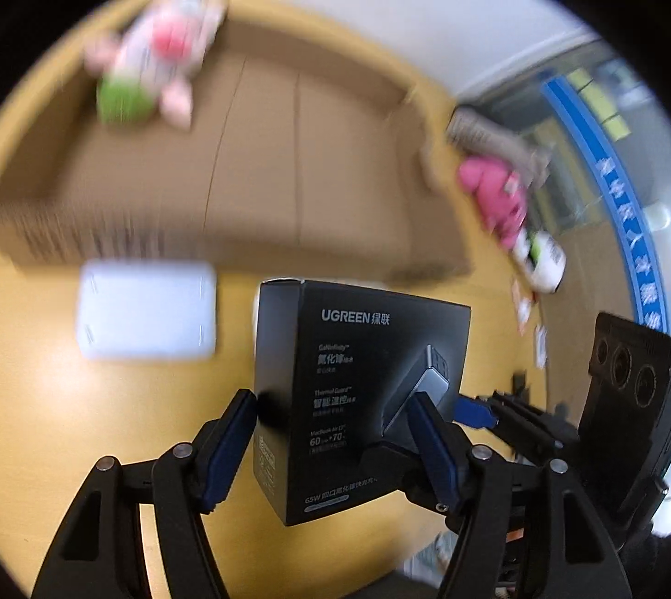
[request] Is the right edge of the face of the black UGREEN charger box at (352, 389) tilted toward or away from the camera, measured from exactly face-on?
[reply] Away from the camera
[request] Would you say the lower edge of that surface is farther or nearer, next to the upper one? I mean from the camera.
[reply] Farther
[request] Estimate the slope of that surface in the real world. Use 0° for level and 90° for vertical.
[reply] 19 deg
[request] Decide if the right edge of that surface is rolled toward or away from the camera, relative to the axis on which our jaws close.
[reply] Away from the camera
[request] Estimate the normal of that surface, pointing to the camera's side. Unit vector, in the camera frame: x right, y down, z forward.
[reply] [0.46, 0.11, -0.88]
